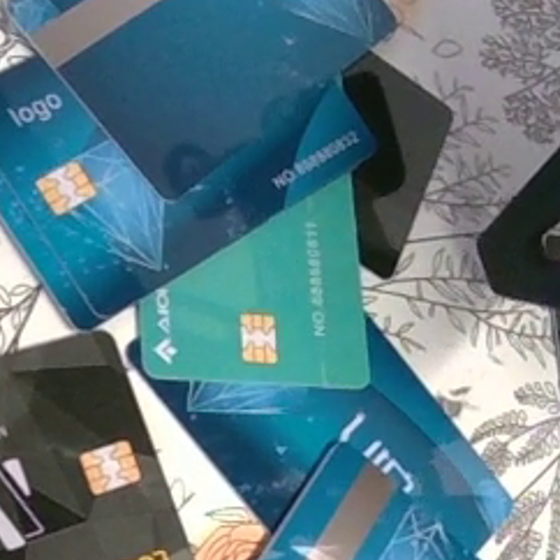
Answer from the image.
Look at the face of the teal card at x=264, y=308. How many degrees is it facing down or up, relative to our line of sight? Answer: Up by 19 degrees
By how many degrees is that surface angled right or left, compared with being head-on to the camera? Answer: Right by 29 degrees
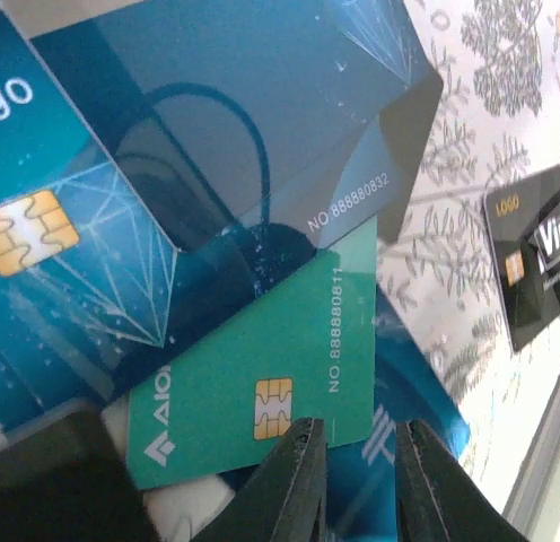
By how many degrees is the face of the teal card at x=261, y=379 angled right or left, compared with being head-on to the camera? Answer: Right by 34 degrees
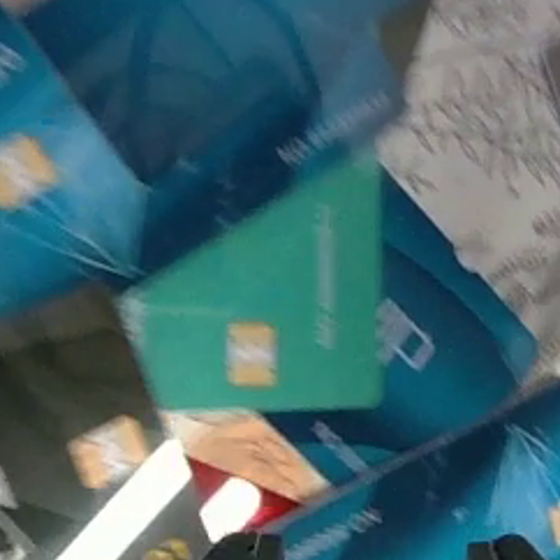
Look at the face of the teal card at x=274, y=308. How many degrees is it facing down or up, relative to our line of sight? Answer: Up by 3 degrees
